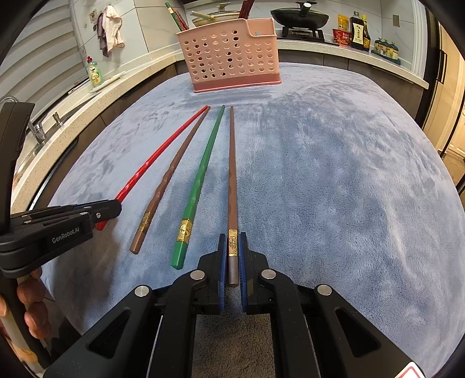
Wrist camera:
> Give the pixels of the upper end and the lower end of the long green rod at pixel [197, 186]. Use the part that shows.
[224, 105] and [176, 268]
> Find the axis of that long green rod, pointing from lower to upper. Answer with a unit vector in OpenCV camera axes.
x=0.11, y=-0.77, z=0.63
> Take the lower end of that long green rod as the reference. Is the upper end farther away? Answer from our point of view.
yes
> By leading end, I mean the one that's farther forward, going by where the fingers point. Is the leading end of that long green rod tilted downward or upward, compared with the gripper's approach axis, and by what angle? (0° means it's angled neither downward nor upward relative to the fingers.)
up by 38°
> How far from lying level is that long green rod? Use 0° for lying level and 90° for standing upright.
1°
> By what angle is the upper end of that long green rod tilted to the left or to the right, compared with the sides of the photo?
right by 16°
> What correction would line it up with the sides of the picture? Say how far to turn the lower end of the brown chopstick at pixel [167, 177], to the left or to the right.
turn it right by 28°
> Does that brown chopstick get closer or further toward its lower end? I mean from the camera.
closer
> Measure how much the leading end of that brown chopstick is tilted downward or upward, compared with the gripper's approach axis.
up by 39°
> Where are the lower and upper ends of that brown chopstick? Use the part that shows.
[133, 253] and [210, 106]
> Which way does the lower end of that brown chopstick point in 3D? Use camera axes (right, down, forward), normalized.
x=-0.18, y=0.77, z=-0.61
